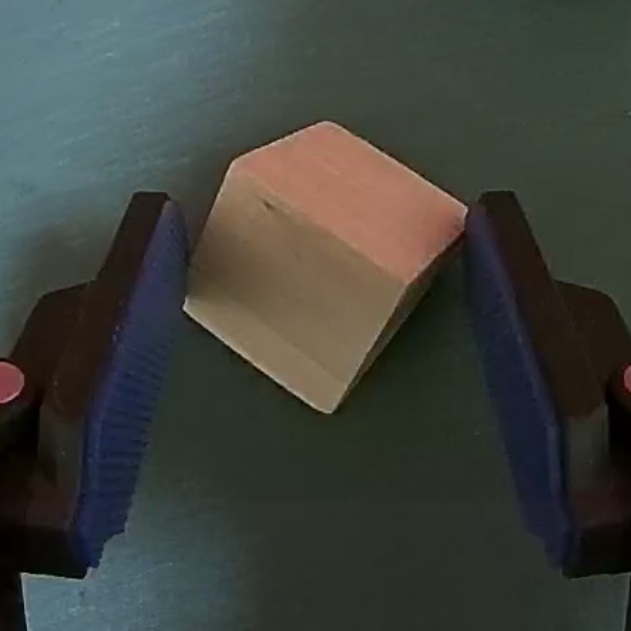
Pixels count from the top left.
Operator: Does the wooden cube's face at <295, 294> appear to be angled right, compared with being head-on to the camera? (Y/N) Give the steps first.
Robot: Normal (right, down, forward): (-0.46, 0.43, -0.78)
Result: N
